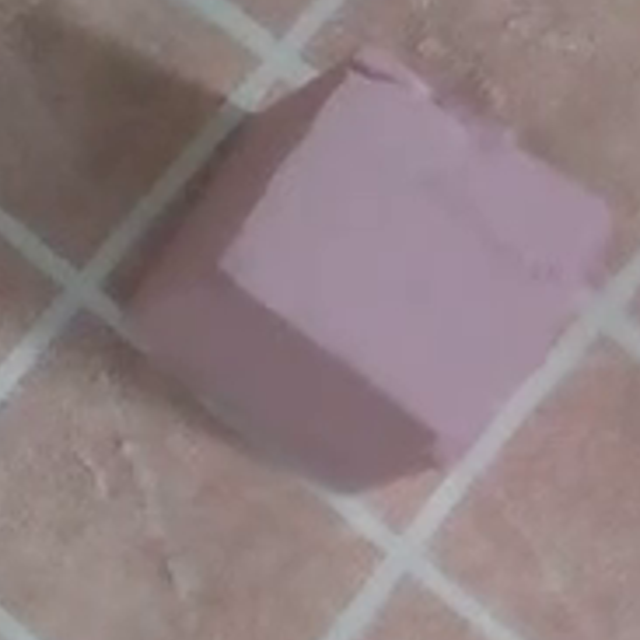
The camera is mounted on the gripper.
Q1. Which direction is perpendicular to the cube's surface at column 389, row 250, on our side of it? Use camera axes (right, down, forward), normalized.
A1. (0.36, -0.21, -0.91)

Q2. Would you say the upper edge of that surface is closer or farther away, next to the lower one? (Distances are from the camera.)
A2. Farther away.

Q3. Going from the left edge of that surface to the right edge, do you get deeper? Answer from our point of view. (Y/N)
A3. Y

